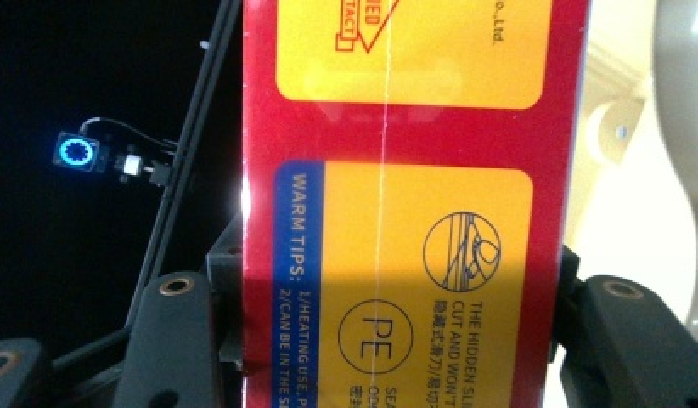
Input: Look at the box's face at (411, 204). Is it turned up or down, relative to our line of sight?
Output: Down
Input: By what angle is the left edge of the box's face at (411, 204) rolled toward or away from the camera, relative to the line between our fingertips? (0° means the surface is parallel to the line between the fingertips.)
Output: Away by 2 deg
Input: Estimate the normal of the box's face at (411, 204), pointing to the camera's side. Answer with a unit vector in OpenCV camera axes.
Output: x=0.00, y=0.16, z=-0.99
